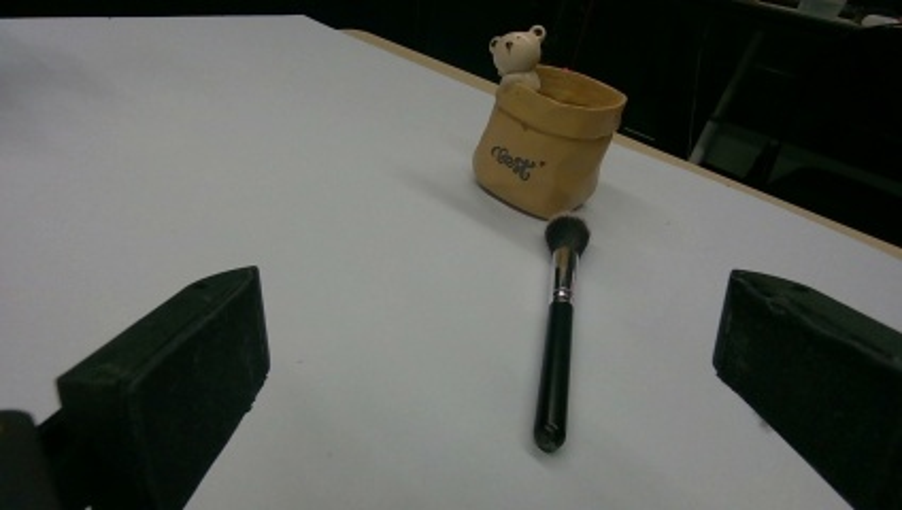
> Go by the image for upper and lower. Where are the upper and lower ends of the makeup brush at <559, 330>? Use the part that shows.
<568, 215> and <549, 452>
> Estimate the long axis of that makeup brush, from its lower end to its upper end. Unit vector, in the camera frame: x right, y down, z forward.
x=0.24, y=-0.56, z=0.79
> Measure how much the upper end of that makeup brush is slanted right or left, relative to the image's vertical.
Right by 5 degrees.
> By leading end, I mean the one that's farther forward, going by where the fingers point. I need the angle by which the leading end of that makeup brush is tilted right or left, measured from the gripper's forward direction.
Right by 15 degrees.
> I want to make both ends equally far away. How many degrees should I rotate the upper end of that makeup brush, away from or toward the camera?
Turn it toward the camera by 50 degrees.
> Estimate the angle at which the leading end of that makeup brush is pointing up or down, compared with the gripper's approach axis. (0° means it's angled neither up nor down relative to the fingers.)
Up by 17 degrees.
